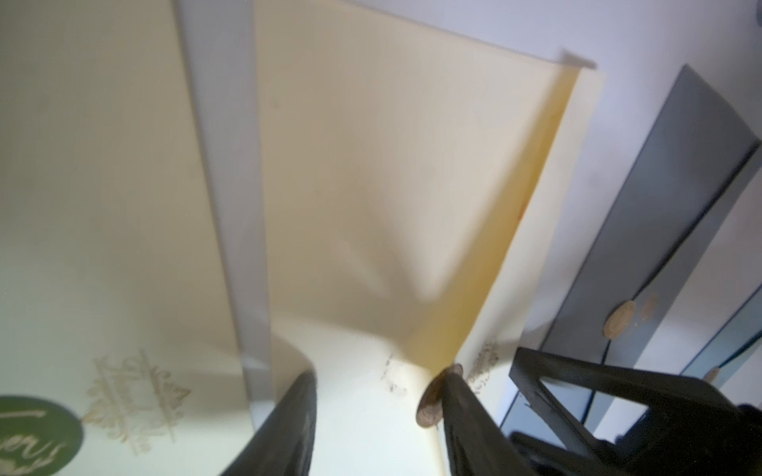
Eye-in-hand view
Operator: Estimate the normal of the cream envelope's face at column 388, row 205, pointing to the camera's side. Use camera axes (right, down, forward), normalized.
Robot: [0.30, 0.38, -0.88]
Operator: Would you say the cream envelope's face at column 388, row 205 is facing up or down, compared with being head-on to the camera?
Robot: Down
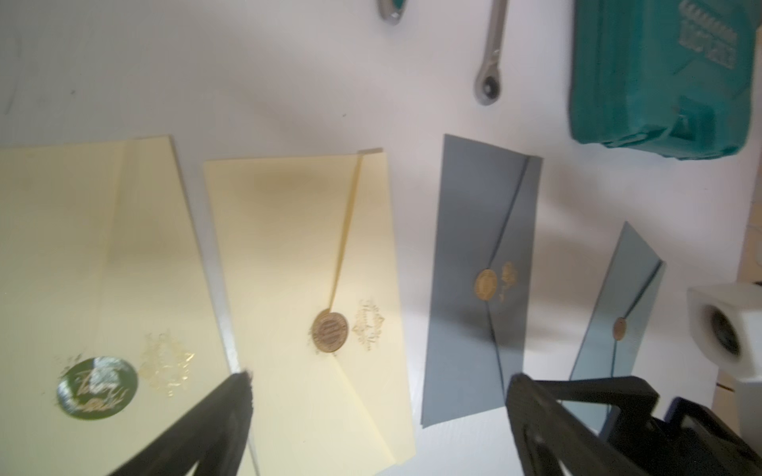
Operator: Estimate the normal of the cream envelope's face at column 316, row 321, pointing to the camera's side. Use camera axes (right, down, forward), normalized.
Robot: [0.39, 0.07, -0.92]
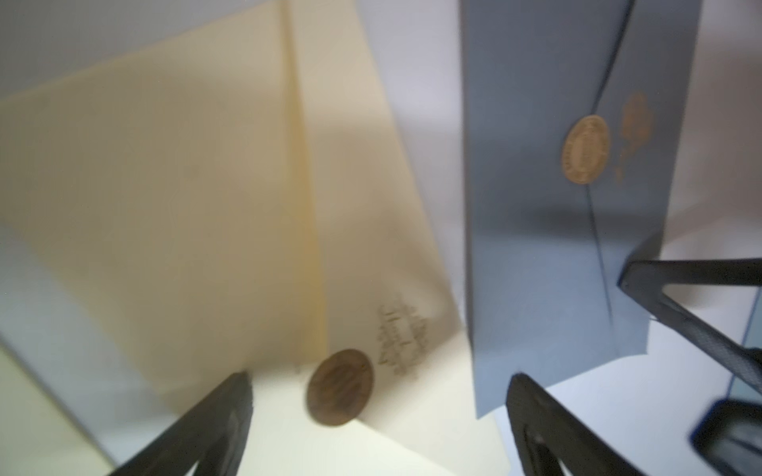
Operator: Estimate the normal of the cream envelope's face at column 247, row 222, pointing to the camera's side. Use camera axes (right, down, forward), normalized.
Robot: [0.23, 0.25, -0.94]
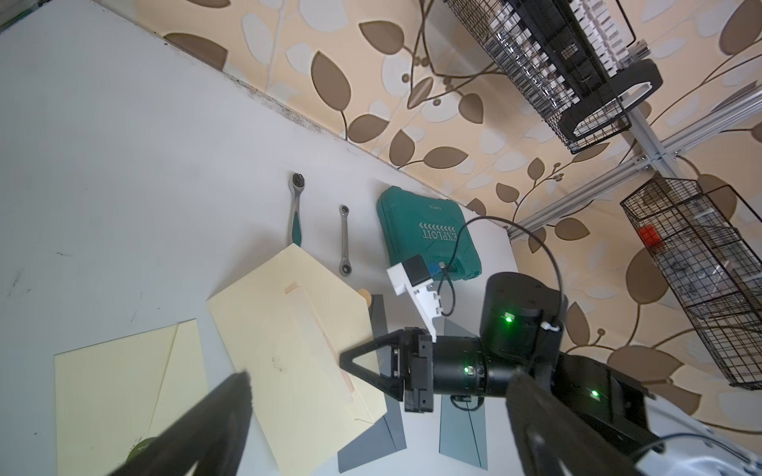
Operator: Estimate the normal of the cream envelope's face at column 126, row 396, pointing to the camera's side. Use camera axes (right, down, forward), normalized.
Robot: [0.55, -0.45, -0.71]
